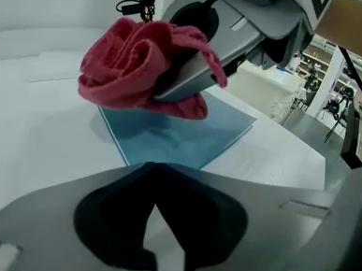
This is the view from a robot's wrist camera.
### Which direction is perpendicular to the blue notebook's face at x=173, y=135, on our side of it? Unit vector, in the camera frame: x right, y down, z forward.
(0.28, -0.70, -0.66)

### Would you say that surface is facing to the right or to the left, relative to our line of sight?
Right.

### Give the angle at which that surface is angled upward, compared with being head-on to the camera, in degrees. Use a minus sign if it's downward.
46

